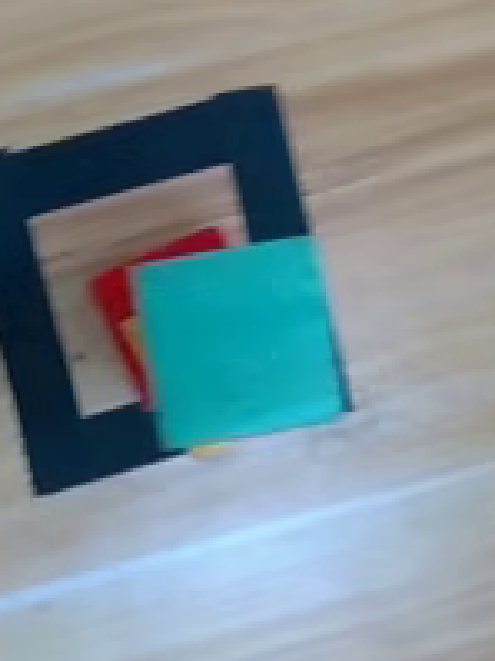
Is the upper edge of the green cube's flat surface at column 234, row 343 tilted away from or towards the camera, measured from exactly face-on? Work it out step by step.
Normal (right, down, forward): [-0.02, 0.15, -0.99]
Result: Towards the camera
